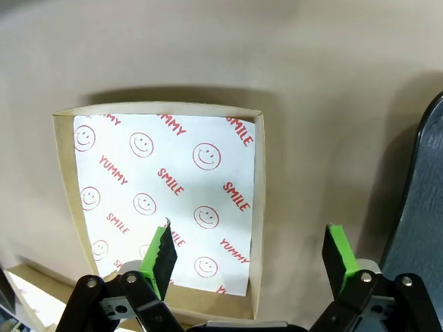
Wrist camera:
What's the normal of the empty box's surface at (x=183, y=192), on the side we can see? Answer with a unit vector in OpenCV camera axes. [-0.25, 0.36, -0.90]
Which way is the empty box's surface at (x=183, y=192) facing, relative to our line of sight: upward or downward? Down
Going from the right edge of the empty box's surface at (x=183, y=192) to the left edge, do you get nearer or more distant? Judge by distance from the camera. More distant
